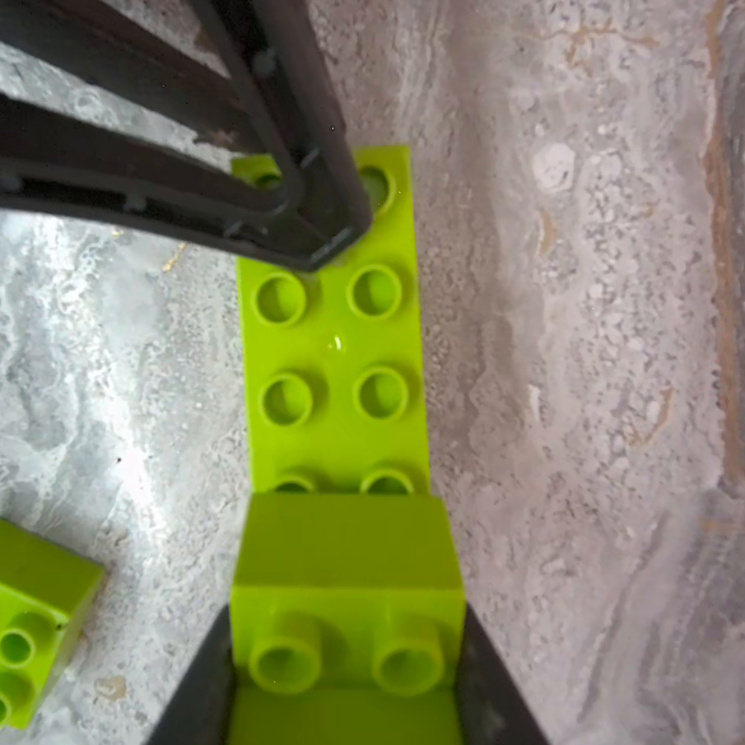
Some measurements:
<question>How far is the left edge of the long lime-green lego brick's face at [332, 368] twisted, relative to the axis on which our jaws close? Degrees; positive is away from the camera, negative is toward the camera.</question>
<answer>1</answer>
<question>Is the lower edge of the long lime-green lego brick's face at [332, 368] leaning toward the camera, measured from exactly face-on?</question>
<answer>no</answer>
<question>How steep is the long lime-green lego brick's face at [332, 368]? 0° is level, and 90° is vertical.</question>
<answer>4 deg</answer>
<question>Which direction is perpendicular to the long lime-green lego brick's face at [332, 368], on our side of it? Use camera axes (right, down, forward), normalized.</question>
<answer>[0.03, 0.18, -0.98]</answer>
